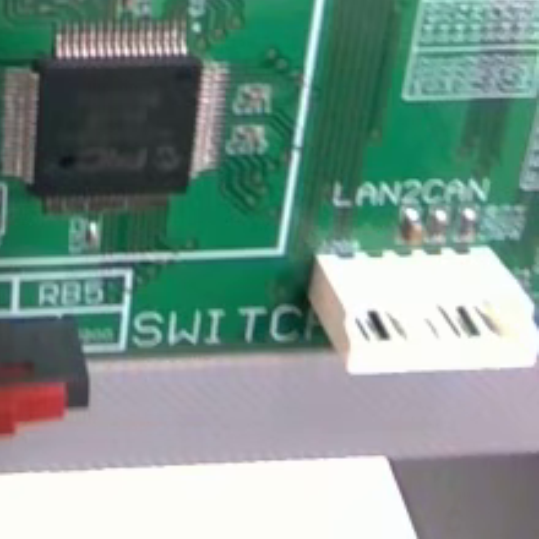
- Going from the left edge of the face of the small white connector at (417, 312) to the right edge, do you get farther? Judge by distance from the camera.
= yes
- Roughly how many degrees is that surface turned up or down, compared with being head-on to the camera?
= up by 14 deg
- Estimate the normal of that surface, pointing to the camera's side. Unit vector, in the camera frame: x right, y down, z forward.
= (0.34, -0.23, -0.91)
